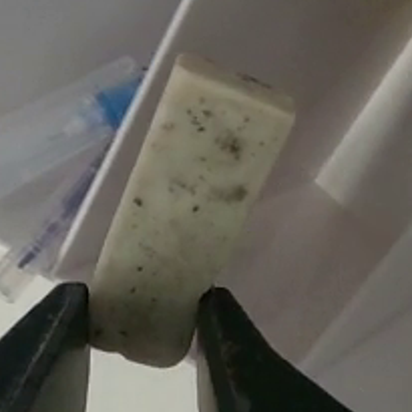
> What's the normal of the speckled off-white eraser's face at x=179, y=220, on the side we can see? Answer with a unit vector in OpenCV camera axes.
(-0.04, 0.41, -0.91)
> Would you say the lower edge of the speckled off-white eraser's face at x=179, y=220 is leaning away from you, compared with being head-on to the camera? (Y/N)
Y
